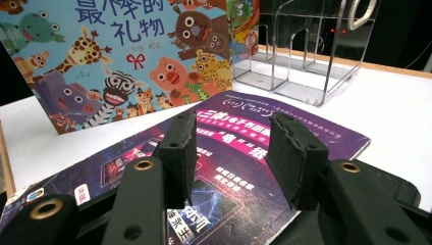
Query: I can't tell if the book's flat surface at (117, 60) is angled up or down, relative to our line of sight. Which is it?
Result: down
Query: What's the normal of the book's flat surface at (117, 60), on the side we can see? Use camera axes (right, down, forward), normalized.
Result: [0.27, 0.52, -0.81]
